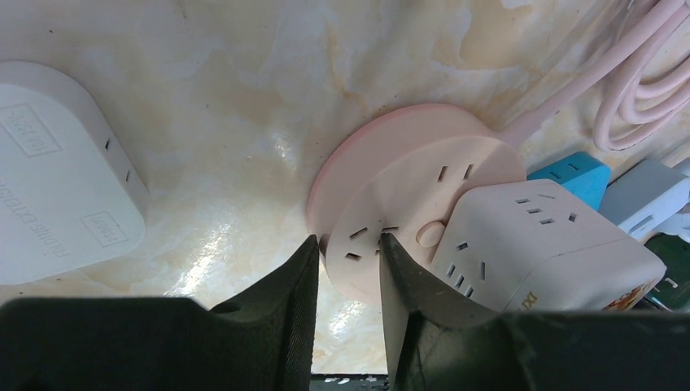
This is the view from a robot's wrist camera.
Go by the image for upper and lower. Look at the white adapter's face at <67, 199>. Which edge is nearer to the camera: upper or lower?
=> The upper edge
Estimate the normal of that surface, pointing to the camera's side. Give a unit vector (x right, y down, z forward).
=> x=0.33, y=0.61, z=-0.72
